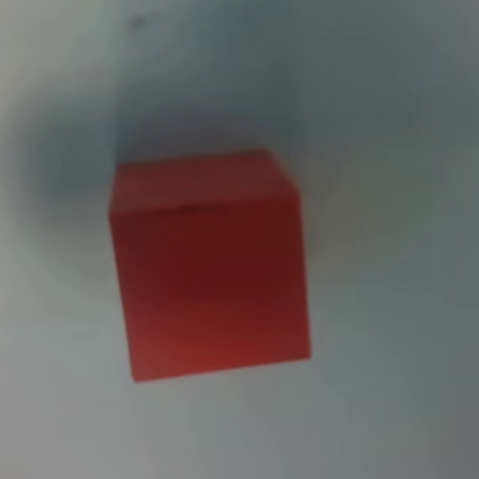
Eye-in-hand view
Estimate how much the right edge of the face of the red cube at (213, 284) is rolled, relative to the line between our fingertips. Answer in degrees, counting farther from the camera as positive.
6

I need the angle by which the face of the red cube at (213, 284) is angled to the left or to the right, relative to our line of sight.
8 deg right

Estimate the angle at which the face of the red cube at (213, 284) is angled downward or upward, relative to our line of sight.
24 deg down

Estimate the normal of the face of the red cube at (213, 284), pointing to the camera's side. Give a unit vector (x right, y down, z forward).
(0.16, 0.34, -0.93)

